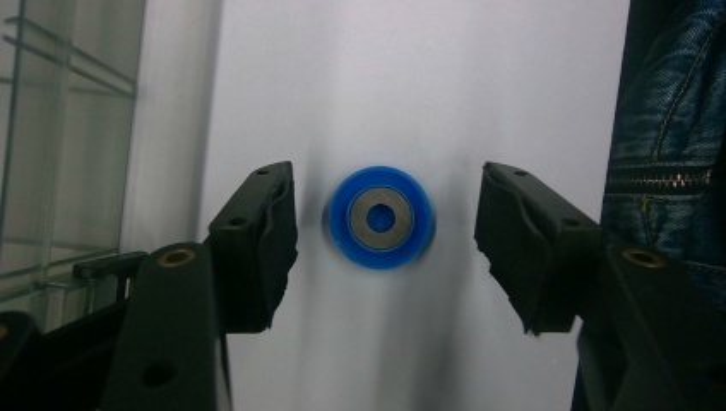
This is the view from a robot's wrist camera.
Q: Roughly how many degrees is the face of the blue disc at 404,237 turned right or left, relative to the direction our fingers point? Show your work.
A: Normal (right, down, forward): x=0.03, y=0.04, z=-1.00
Fingers: x=0.00, y=-0.30, z=0.95
Result: Right by 2 deg
